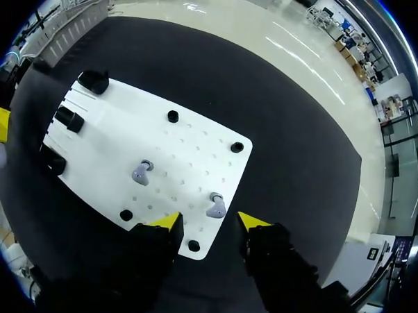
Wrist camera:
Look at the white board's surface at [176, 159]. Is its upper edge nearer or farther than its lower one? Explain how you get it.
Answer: Normal (right, down, forward): [0.18, -0.17, -0.97]
Result: farther
